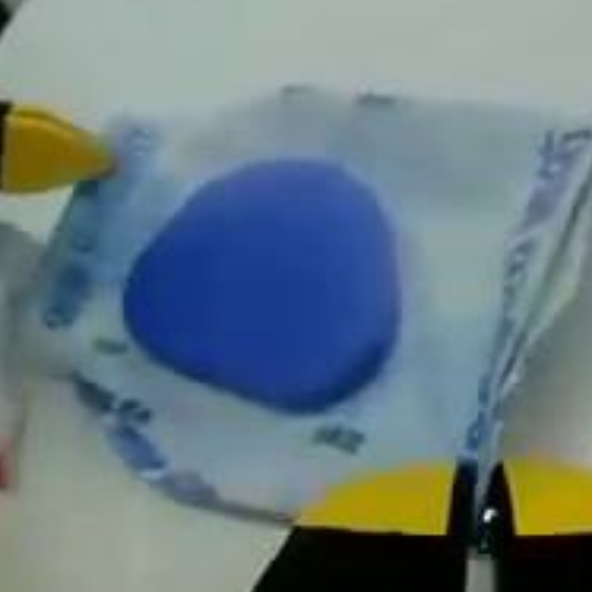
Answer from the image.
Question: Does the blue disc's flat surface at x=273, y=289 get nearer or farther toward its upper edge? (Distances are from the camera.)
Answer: farther

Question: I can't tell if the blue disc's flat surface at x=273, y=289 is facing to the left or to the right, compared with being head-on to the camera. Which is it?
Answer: to the left

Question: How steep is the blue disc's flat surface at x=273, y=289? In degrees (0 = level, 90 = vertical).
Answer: 4 deg

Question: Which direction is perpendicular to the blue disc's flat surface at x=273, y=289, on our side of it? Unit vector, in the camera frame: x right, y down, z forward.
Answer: x=-0.60, y=-0.40, z=-0.70

